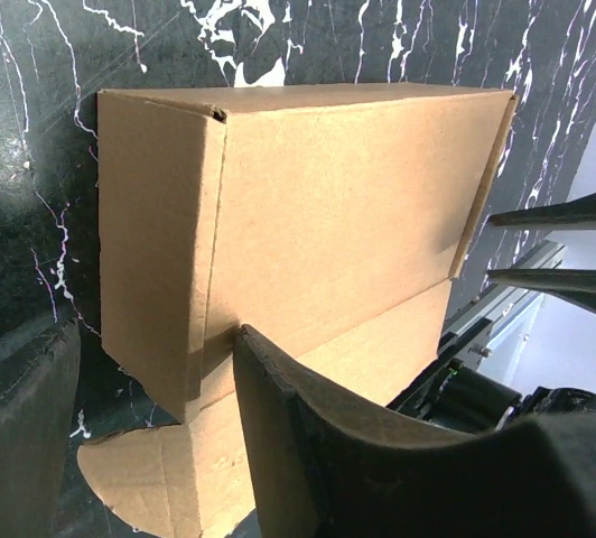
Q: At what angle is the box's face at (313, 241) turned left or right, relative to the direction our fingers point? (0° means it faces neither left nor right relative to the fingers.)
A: 39 deg right
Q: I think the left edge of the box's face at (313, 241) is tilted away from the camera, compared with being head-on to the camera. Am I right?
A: No
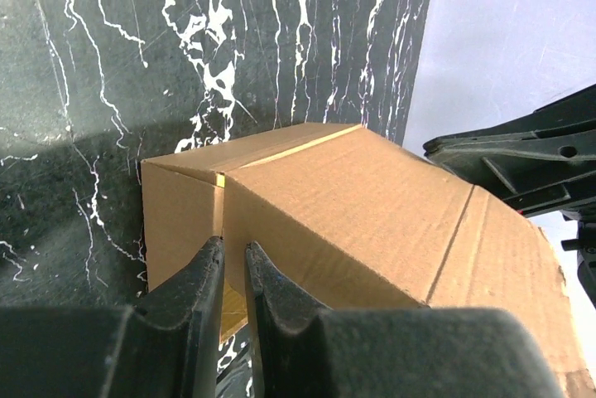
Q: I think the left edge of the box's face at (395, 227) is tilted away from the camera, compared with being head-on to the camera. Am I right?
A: No
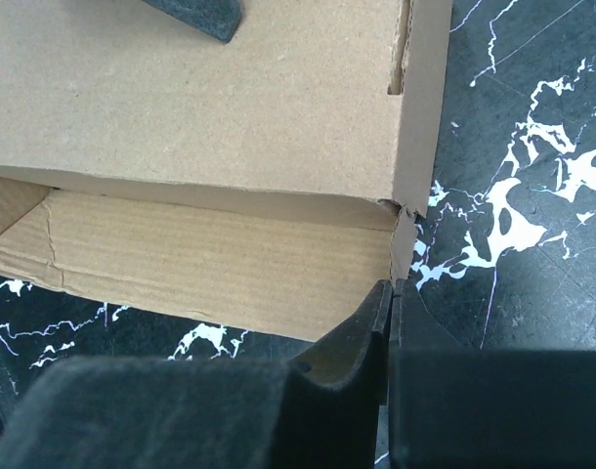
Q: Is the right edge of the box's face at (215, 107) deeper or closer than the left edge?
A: Closer
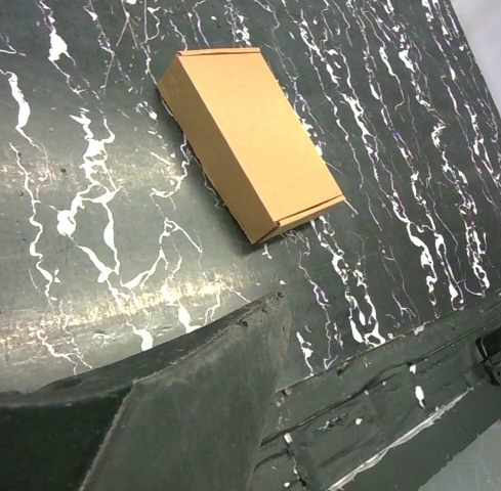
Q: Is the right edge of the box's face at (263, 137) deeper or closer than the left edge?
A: Deeper
